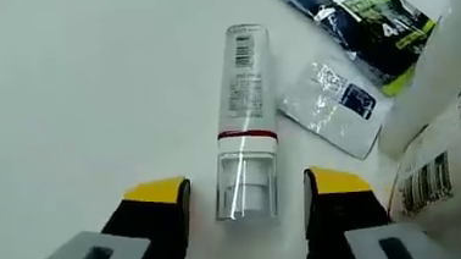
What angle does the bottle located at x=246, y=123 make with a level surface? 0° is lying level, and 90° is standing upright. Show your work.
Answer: Ends: upper x=246, y=25; lower x=245, y=221
Axis, lower to upper (right, down, forward): x=0.04, y=-0.91, z=0.41
Up: x=-0.07, y=-0.48, z=-0.87
Result: 4 deg
